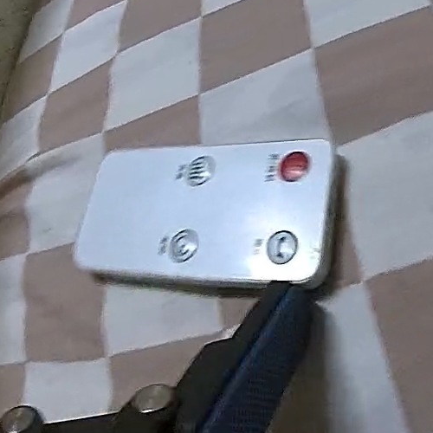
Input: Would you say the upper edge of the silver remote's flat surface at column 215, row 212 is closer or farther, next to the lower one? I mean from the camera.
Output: farther
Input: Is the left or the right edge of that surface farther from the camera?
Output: left
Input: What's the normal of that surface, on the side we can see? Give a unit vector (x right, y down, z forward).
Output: [-0.49, -0.41, -0.77]
